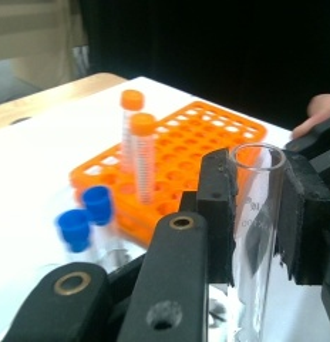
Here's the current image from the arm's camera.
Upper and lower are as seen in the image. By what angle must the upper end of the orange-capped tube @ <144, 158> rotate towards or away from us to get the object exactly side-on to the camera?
Turn it away from us by 36°

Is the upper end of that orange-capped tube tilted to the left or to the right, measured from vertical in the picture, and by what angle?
To the left by 2°

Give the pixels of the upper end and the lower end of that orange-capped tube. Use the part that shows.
<142, 113> and <145, 203>

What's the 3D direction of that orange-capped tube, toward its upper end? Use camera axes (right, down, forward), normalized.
x=0.01, y=-0.80, z=-0.60

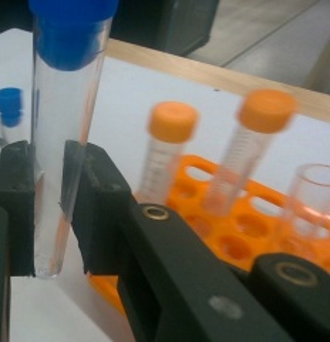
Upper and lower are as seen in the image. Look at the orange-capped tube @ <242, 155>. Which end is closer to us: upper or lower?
The upper end

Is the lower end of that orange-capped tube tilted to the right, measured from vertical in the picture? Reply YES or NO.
NO

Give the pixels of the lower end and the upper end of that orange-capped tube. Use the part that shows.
<210, 213> and <278, 90>

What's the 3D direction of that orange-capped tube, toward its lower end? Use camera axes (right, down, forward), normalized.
x=-0.16, y=0.63, z=0.76

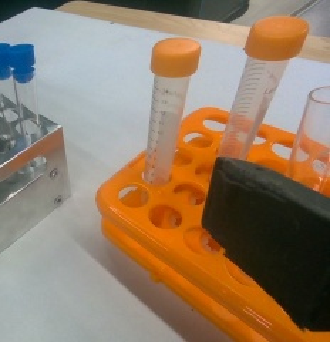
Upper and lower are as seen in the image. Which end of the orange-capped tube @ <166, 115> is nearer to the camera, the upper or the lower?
The upper end

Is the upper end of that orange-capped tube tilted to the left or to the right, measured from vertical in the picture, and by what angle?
To the right by 8°

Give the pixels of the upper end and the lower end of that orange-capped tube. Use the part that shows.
<177, 39> and <155, 184>

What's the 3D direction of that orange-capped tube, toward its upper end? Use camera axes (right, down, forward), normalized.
x=0.11, y=-0.70, z=-0.70

